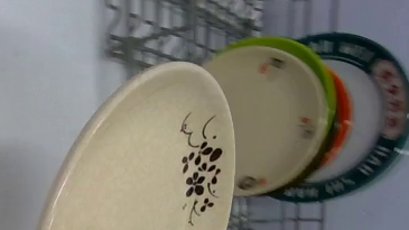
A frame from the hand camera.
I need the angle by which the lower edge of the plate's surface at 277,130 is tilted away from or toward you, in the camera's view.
toward me by 9°

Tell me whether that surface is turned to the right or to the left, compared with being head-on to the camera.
to the left

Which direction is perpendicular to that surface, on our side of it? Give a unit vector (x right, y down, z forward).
(-0.29, -0.18, -0.94)

